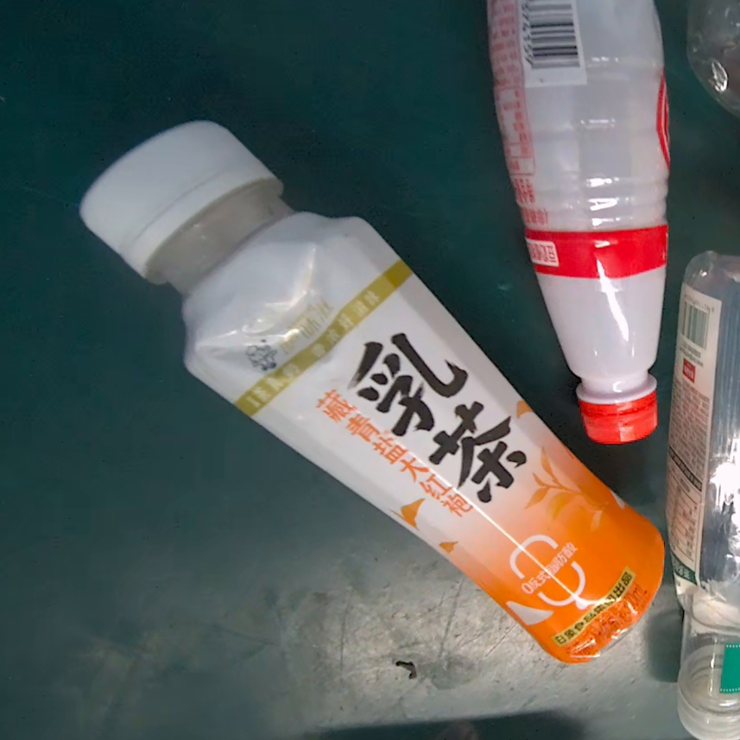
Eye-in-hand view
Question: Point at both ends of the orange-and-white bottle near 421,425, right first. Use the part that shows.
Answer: 635,623 and 126,154

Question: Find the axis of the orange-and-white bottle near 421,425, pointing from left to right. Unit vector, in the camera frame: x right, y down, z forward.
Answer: (0.70, 0.71, 0.05)

